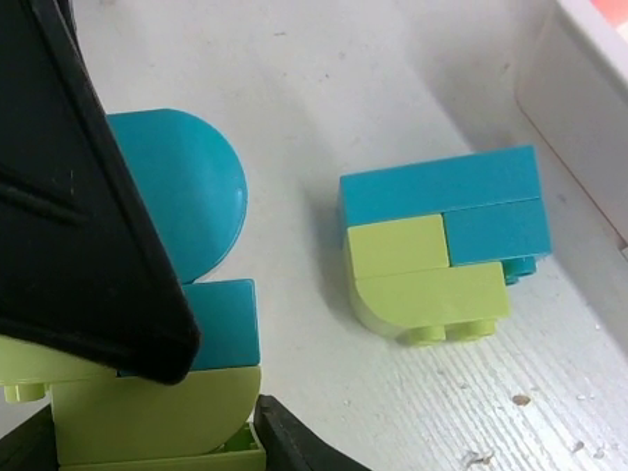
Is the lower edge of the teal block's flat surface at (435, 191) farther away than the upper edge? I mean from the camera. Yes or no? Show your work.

Normal (right, down, forward): x=-0.01, y=-0.30, z=-0.95
Result: no

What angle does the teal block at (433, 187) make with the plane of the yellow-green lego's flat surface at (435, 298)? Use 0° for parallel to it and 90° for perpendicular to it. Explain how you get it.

Ends: left (341, 204); right (540, 168)
Axis, right to left (right, down, forward): x=-0.99, y=0.15, z=-0.04
Other normal: x=0.00, y=-0.28, z=-0.96
Result: 1 deg

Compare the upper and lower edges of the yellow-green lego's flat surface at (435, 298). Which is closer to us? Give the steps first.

Normal (right, down, forward): x=0.00, y=-0.28, z=-0.96
Result: lower

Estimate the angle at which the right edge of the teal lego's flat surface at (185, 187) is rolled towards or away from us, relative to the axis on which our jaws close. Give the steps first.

Normal (right, down, forward): x=0.22, y=-0.19, z=-0.96
Line between the fingertips: x=0.98, y=0.01, z=0.22
Result: 0 deg

